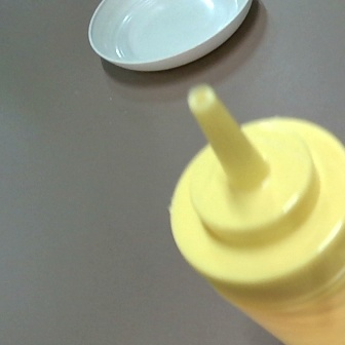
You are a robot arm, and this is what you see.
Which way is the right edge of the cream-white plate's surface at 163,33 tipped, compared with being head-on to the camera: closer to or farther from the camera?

Closer to the camera

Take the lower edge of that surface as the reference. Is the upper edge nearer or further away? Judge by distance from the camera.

Further away

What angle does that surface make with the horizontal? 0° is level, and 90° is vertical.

1 degree

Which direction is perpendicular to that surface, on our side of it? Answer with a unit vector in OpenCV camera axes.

(-0.48, -0.60, -0.65)

